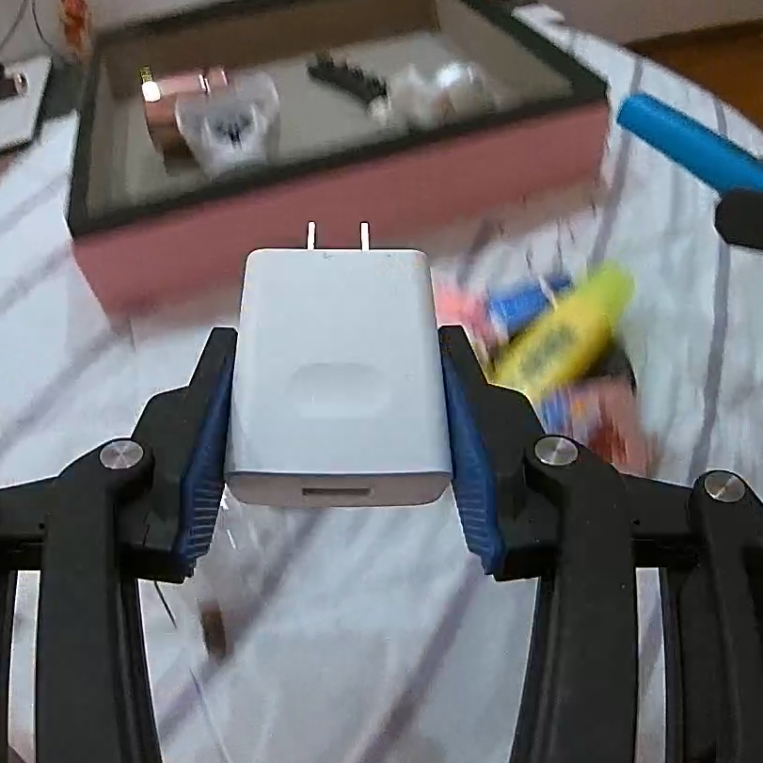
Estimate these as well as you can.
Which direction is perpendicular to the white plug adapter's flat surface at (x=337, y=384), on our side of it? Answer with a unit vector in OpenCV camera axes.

x=0.07, y=-0.42, z=-0.91

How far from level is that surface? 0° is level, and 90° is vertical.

10°

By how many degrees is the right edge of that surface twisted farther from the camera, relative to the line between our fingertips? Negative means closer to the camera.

-1

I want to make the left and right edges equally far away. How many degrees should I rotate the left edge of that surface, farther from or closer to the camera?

turn it 1° farther from the camera

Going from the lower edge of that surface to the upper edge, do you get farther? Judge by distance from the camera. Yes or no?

yes

